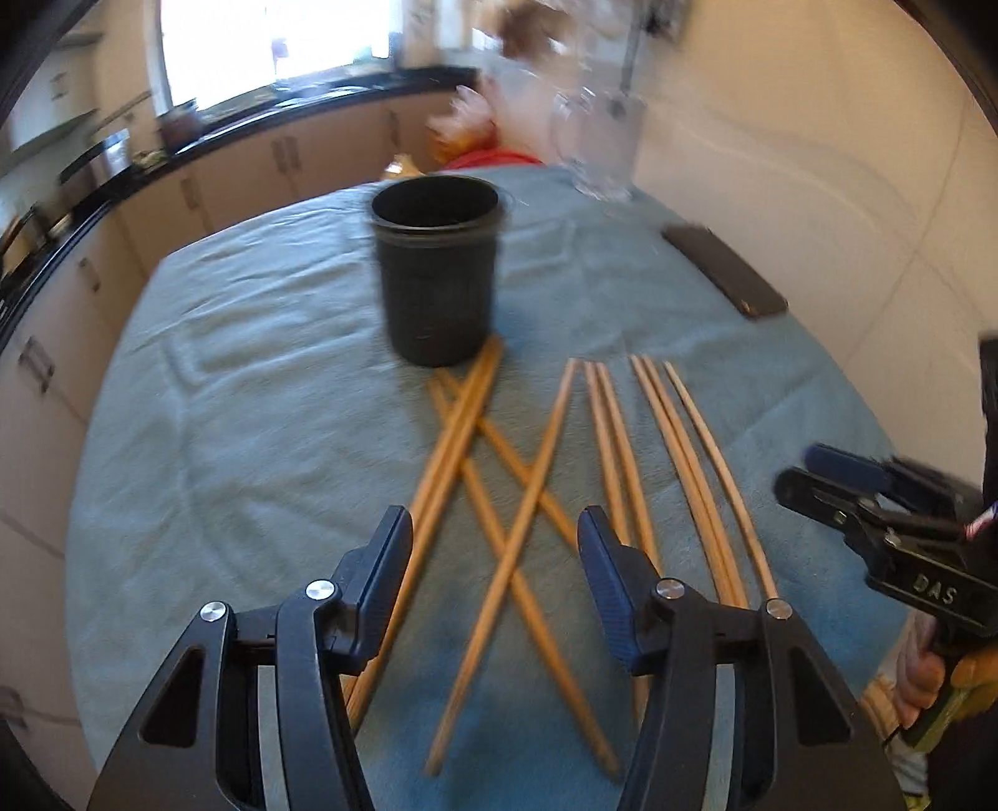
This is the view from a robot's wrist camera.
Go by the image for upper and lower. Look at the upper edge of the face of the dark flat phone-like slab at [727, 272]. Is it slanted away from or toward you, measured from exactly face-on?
Away.
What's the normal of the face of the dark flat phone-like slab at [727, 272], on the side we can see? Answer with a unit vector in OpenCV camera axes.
x=-0.01, y=-0.58, z=-0.81
